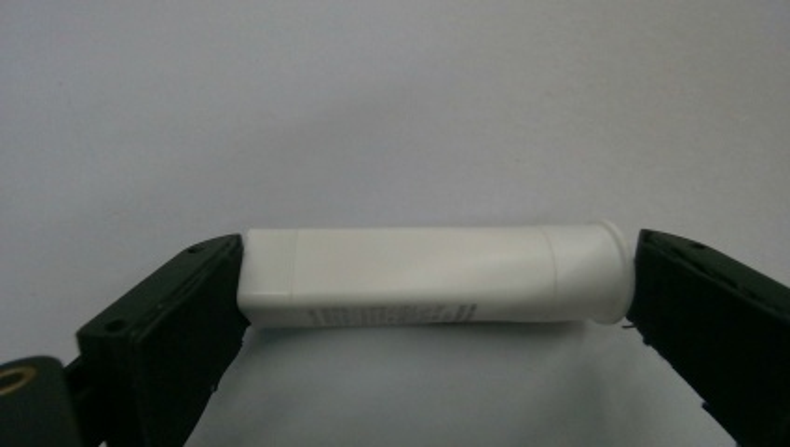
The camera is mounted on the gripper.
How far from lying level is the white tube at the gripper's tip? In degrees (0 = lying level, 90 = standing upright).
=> 3°
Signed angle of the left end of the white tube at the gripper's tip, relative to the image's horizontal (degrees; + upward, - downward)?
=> 0
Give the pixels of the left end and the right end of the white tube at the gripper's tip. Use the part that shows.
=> column 239, row 279 and column 633, row 276
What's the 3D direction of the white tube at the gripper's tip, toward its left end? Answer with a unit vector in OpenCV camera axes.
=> [-1.00, 0.00, -0.04]
